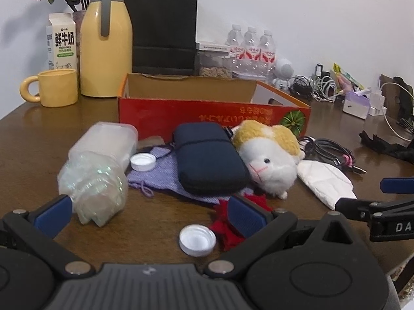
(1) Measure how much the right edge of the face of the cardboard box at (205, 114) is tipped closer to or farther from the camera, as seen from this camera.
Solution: farther from the camera by 16°
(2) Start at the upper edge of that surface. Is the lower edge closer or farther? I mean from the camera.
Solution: farther
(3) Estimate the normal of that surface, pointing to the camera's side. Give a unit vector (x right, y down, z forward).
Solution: (0.25, 0.50, -0.83)
